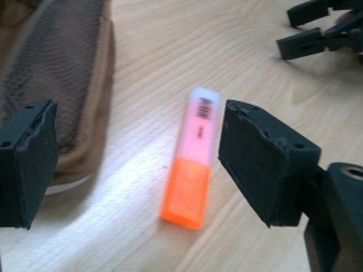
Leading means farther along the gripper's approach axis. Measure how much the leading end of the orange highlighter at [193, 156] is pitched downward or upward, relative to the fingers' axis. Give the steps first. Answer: Ends: upper [206, 88]; lower [180, 225]
Axis, lower to upper (right, down, forward): [0.17, -0.74, 0.65]
Fingers: [-0.20, -0.35, 0.92]
Result: 31° upward.
